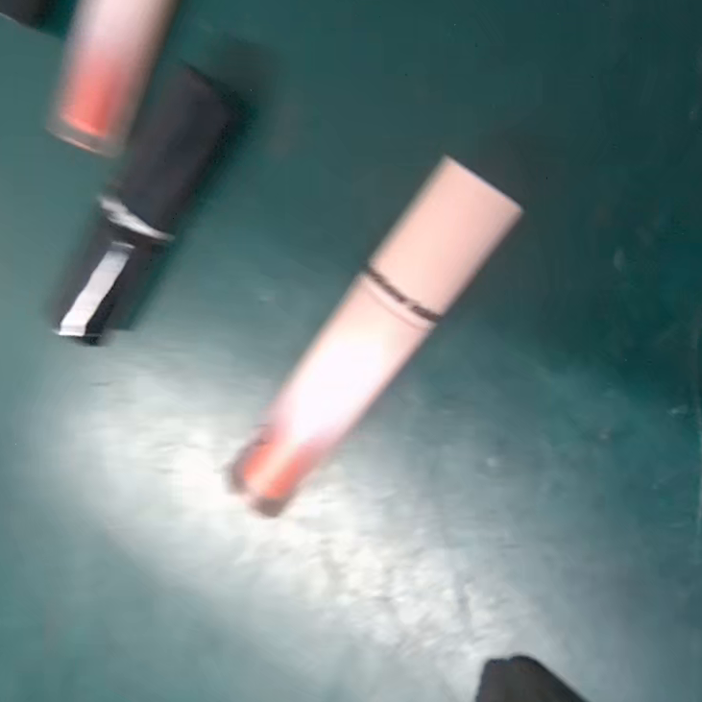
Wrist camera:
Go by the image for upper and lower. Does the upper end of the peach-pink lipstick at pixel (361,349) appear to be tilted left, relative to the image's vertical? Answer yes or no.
No.
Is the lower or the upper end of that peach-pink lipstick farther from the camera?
Lower.
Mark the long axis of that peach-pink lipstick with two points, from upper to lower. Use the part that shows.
(489,182) and (244,502)
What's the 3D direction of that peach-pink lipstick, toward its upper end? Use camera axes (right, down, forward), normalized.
[0.56, -0.73, -0.39]
